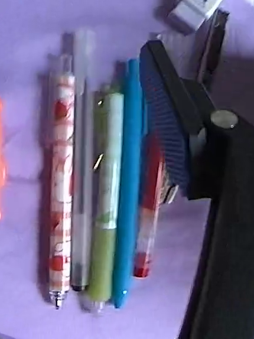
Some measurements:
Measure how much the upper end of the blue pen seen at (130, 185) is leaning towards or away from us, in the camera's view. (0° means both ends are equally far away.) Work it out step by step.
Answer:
Ends: upper (136, 58); lower (118, 308)
Axis, lower to upper (right, down, forward): x=0.04, y=-1.00, z=0.04
Result: 0 degrees
